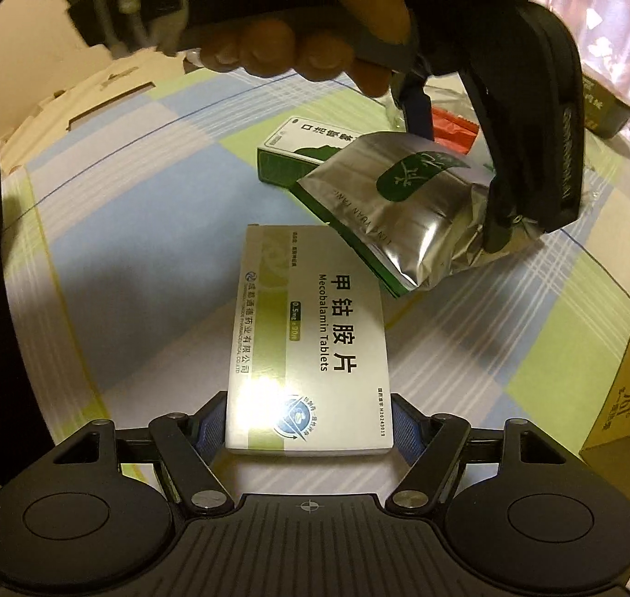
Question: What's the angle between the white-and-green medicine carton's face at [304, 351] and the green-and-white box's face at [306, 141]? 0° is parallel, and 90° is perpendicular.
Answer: 2 deg

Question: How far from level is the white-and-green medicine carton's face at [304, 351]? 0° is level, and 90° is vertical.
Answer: 2 deg

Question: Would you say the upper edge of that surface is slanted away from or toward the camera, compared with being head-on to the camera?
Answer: away

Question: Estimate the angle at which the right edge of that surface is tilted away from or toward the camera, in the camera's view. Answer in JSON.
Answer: {"direction": "none", "degrees": 0}

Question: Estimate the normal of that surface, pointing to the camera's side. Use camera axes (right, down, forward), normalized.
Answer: x=0.02, y=-0.53, z=-0.85

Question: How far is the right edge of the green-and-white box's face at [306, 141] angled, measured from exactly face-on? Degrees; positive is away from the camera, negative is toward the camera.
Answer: -2

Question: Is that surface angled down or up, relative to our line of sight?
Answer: up

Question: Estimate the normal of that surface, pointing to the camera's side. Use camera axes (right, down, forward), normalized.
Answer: x=0.01, y=-0.50, z=-0.87

